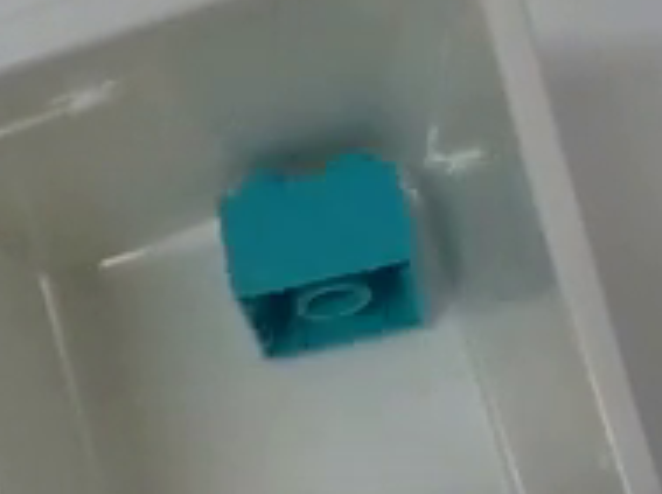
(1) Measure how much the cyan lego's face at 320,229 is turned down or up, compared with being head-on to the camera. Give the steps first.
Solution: Normal (right, down, forward): (-0.16, -0.30, -0.94)
Result: 18 degrees up.
